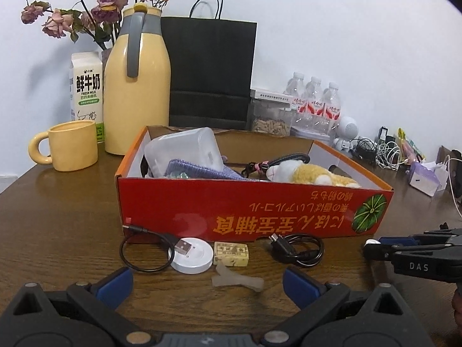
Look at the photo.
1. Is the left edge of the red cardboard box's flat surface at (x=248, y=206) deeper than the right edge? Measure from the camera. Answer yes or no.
No
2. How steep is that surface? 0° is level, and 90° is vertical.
88 deg
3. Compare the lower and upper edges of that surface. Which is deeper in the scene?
The lower edge
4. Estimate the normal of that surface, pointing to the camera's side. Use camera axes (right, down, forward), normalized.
x=0.21, y=0.42, z=-0.88
